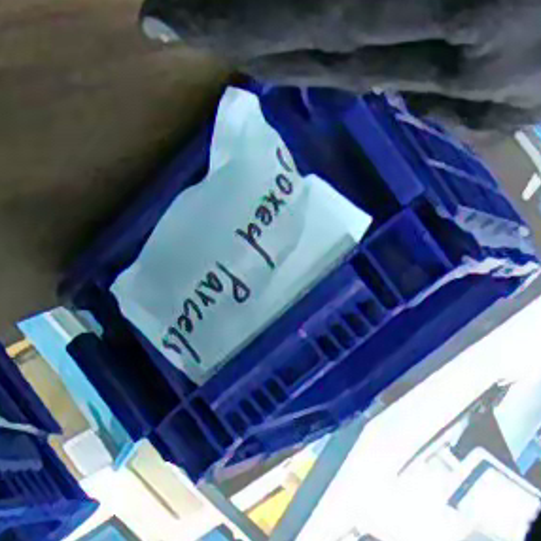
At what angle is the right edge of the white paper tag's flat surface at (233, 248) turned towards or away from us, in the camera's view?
22° towards
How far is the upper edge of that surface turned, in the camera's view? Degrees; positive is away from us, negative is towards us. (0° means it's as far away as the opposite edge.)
-9
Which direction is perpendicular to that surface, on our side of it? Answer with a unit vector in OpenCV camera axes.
x=-0.34, y=0.16, z=-0.93
